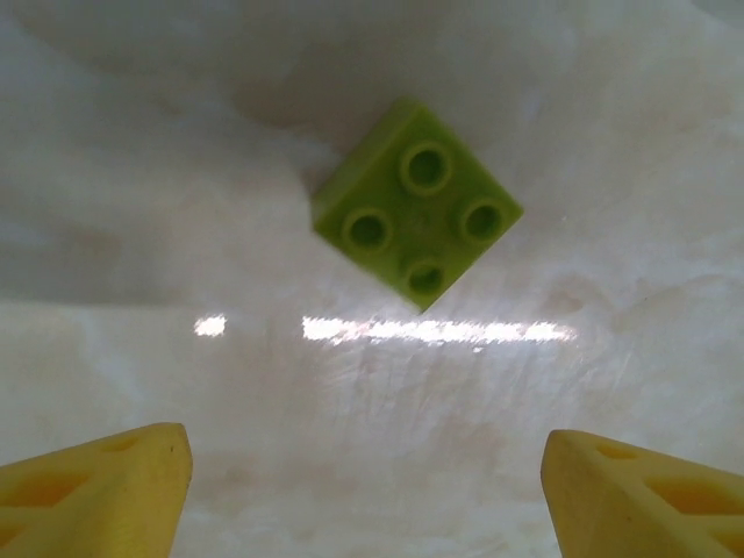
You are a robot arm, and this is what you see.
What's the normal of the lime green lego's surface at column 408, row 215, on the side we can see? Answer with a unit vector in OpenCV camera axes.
[0.13, 0.38, -0.92]
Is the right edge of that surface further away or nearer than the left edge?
further away
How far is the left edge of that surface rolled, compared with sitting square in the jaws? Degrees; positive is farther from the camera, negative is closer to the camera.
-7
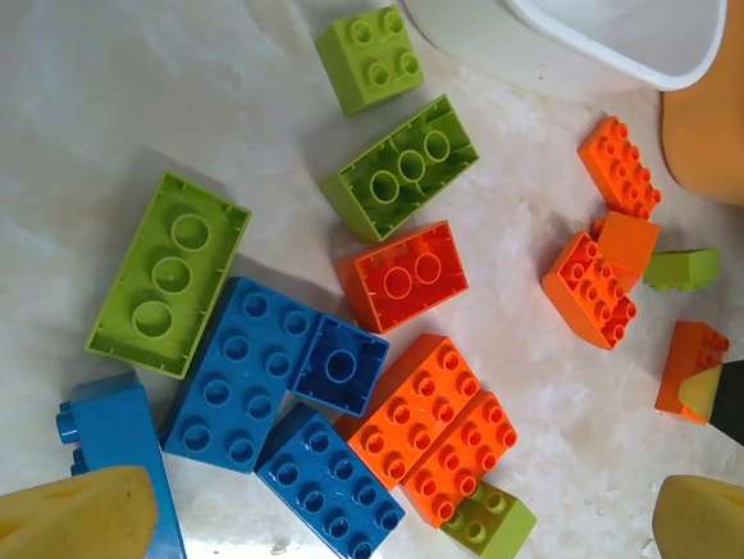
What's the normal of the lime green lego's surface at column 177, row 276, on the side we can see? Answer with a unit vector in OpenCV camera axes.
[0.45, -0.03, -0.90]
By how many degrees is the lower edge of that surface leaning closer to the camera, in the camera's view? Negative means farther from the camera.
2
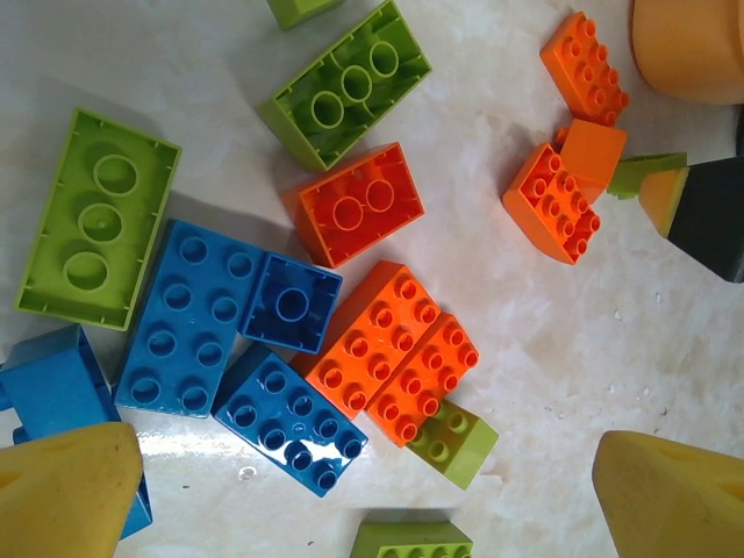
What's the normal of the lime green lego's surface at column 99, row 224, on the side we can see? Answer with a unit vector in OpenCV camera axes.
[0.51, 0.14, -0.85]
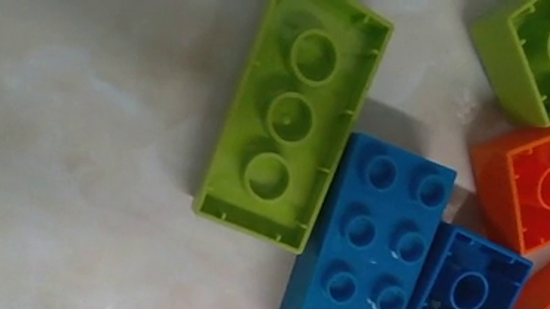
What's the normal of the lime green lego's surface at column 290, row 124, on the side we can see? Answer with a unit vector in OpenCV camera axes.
[0.22, 0.06, -0.97]
